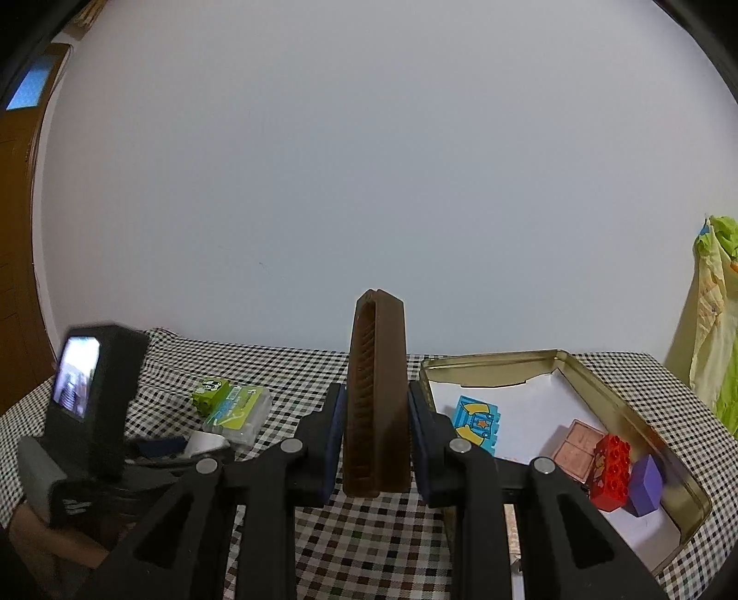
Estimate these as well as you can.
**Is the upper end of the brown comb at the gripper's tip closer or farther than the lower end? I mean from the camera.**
Farther

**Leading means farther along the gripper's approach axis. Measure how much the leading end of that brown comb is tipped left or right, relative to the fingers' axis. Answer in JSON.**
{"direction": "right", "degrees": 1}

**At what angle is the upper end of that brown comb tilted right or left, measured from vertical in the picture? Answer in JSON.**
{"direction": "right", "degrees": 1}

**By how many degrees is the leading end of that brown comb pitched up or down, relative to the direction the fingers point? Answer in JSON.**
{"direction": "up", "degrees": 35}

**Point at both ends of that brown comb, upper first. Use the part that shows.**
(378, 289) and (376, 497)

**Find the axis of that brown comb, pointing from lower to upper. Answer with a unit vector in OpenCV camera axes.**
[0.03, -0.73, 0.69]

